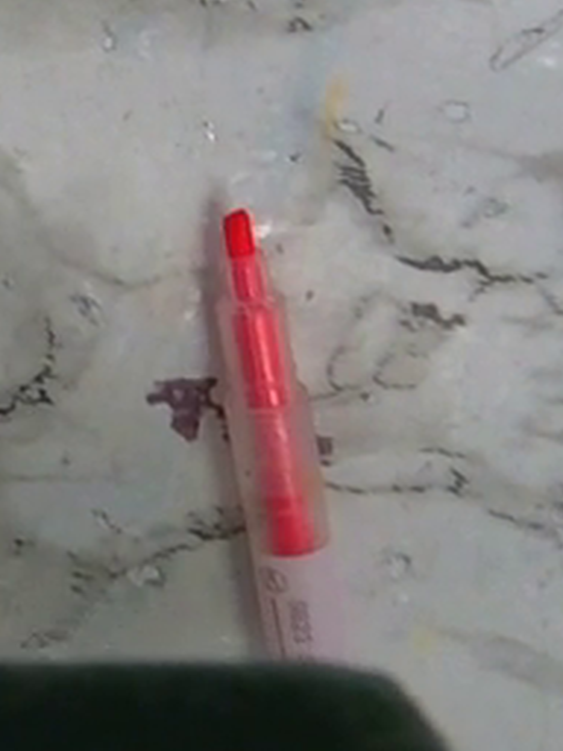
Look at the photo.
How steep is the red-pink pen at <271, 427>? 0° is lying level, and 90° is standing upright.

5 degrees

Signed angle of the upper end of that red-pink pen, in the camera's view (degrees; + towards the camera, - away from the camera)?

24

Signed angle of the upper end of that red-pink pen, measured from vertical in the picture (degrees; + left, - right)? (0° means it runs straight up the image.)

10

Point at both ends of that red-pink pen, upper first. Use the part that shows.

<233, 210> and <311, 657>

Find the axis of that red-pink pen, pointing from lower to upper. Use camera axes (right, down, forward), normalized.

x=-0.14, y=-0.92, z=-0.36

